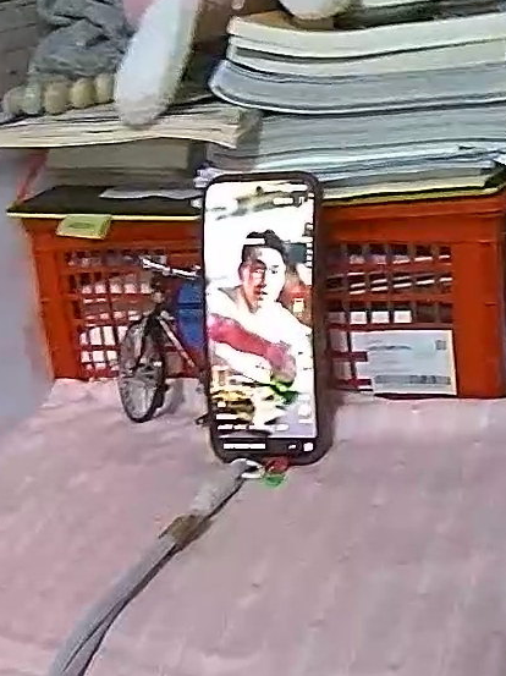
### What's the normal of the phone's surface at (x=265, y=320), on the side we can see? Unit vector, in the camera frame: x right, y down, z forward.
x=-0.38, y=0.15, z=-0.91

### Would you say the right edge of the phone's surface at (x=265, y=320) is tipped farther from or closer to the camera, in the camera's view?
Closer.

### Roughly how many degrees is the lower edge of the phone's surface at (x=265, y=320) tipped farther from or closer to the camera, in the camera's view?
8° farther.

